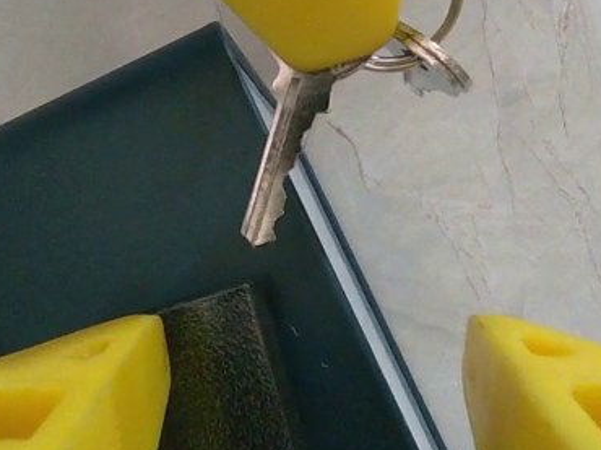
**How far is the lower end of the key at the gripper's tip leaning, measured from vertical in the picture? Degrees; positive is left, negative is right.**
20

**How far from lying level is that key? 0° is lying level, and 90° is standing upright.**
2°

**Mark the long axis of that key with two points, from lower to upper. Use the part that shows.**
(250,244) and (317,60)

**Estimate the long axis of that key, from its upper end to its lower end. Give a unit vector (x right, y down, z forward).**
x=-0.34, y=0.93, z=0.10

